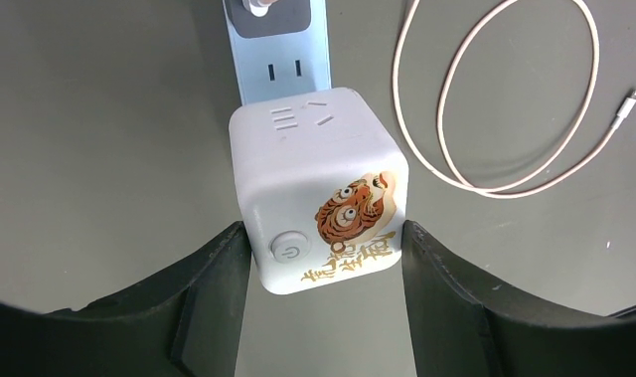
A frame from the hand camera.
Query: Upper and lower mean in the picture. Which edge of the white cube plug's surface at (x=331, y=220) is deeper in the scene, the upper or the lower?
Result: Lower.
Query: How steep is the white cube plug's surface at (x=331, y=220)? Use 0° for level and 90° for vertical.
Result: 5°.
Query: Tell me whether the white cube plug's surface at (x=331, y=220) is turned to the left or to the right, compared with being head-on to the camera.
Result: Right.
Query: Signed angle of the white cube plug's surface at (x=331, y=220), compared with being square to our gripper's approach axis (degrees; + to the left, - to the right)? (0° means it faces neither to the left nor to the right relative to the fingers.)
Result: -15
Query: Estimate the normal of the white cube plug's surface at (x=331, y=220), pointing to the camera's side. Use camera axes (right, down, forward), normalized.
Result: [0.22, 0.53, -0.82]
